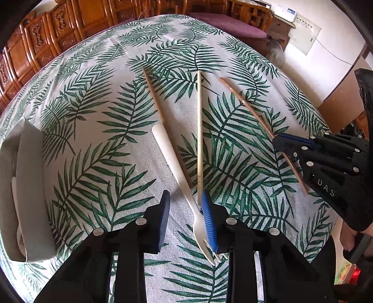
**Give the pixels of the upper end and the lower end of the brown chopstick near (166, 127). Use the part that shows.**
(142, 67) and (192, 188)

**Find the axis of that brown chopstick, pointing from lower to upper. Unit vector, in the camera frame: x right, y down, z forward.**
[-0.38, -0.86, 0.32]

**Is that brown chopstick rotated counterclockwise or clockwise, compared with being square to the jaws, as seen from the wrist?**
Counterclockwise

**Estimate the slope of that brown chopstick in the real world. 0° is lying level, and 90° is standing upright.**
2°

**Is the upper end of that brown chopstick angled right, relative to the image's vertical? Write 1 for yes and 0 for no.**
0

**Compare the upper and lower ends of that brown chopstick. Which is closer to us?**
Lower

